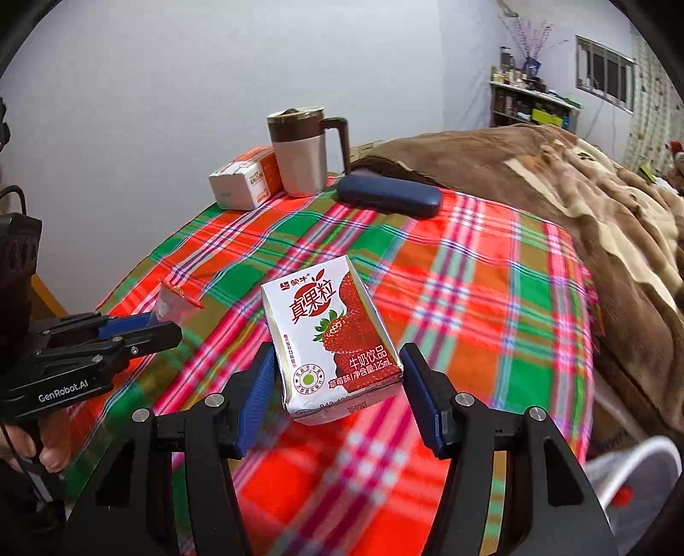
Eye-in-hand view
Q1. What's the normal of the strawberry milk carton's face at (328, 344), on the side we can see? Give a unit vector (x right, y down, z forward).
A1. x=-0.15, y=-0.61, z=-0.78

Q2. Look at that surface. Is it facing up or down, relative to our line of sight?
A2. up

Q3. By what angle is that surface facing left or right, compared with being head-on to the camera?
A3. left by 12 degrees

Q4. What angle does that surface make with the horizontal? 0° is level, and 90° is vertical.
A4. 7 degrees

